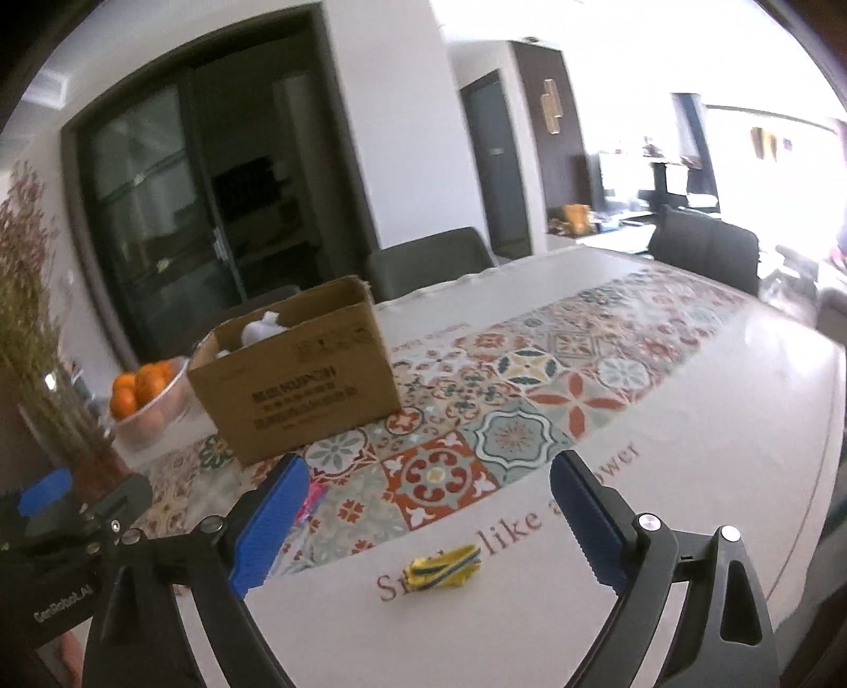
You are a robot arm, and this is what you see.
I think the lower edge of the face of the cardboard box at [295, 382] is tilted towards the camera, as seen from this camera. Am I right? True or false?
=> false
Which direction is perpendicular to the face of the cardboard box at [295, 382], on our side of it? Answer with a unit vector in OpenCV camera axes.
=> [0.32, 0.40, -0.86]
